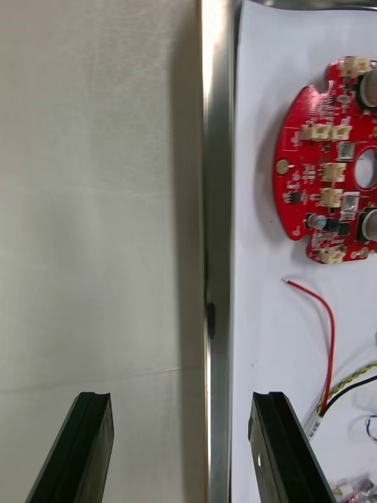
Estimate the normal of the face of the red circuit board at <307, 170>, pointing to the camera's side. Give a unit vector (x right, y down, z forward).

(0.17, 0.21, -0.96)

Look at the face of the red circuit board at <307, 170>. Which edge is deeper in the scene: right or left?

The right edge

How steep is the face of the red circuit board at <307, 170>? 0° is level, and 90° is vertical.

4 deg

